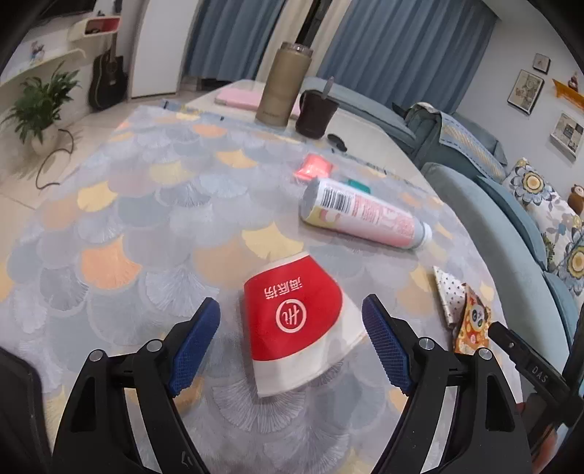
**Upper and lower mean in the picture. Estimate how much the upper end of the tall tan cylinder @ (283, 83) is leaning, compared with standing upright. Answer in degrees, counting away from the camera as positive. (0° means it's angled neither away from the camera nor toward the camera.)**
-1

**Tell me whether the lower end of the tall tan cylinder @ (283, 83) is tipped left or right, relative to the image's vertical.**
Left.

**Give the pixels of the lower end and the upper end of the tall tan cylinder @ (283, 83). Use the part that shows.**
(270, 125) and (298, 43)

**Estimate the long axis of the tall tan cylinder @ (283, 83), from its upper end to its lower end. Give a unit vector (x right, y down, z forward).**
[-0.30, 0.66, 0.69]

